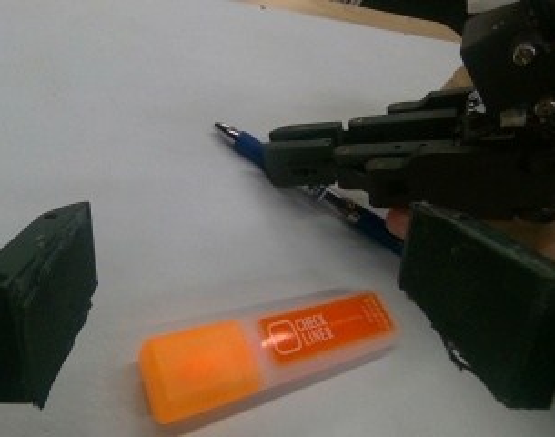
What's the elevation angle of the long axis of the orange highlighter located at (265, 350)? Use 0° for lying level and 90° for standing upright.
2°
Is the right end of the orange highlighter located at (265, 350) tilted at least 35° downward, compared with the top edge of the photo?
no
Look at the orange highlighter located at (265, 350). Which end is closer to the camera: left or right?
left
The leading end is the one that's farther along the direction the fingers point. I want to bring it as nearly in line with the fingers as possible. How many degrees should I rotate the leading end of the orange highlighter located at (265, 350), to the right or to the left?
turn it left by 62°
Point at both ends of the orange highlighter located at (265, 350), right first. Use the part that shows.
(390, 313) and (143, 386)
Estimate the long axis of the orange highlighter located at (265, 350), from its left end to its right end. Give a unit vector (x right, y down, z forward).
x=0.79, y=-0.08, z=0.61
